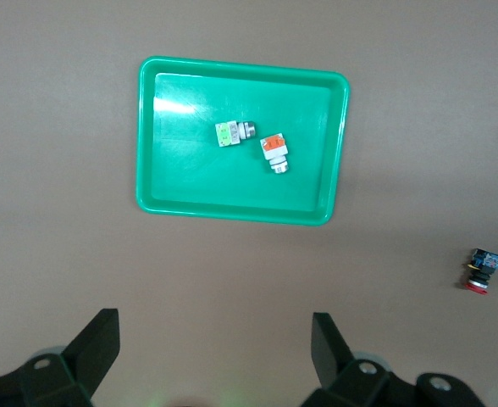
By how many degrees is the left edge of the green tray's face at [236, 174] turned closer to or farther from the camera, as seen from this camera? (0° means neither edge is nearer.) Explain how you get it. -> Normal (right, down, forward): [0.06, 0.21, -0.98]
Result: Closer to the camera by 1 degree
